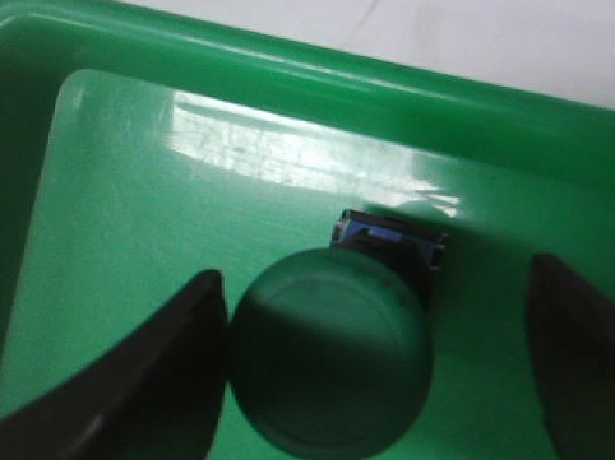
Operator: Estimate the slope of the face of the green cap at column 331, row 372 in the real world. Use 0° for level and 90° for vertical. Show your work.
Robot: Normal (right, down, forward): [-0.23, 0.03, -0.97]
Up: [-0.26, 0.11, -0.96]
Result: 5 deg
